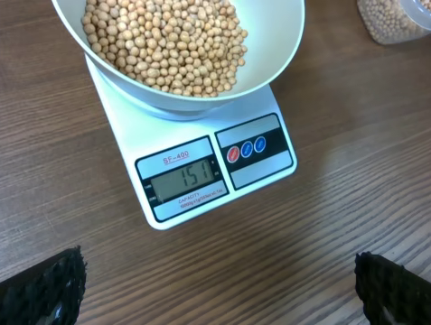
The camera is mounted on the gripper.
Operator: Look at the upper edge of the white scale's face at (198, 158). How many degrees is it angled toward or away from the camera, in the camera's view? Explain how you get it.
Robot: Normal (right, down, forward): x=0.31, y=-0.07, z=-0.95
Result: 5 degrees away from the camera
